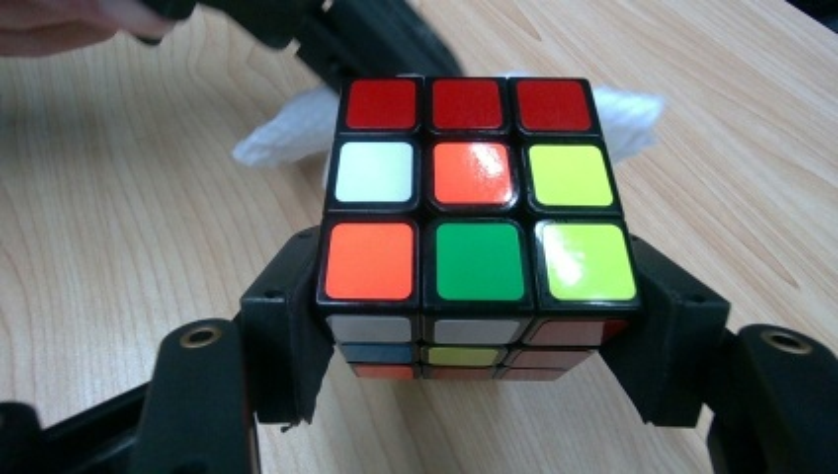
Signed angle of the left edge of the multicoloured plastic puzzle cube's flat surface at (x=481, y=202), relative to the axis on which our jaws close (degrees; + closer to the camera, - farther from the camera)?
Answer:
0
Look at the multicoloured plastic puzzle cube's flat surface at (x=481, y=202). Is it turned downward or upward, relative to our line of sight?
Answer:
up
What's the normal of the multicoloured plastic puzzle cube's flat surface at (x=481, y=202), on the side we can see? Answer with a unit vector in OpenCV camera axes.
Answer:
x=0.01, y=-0.47, z=-0.88
